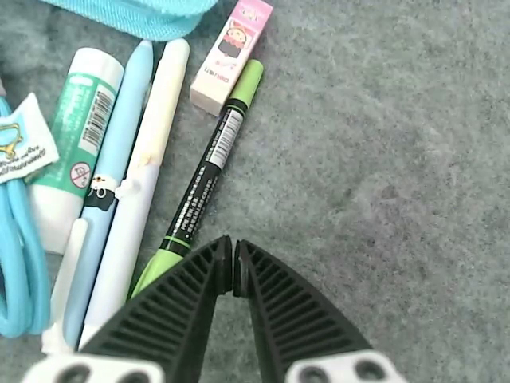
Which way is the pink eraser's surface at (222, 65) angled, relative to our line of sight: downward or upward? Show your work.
Normal (right, down, forward): [0.20, -0.20, -0.96]
Result: Upward

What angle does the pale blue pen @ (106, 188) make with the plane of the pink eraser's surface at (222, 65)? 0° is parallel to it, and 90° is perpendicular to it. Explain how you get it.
Ends: upper (143, 39); lower (66, 347)
Axis, lower to upper (right, down, forward): [0.12, -0.95, 0.28]
Other normal: [0.20, -0.20, -0.96]
Result: 3°

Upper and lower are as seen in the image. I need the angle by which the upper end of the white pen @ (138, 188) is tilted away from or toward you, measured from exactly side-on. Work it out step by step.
Ends: upper (178, 37); lower (94, 350)
Axis, lower to upper (right, down, forward): [0.17, -0.95, 0.26]
Result: Away from me by 14°

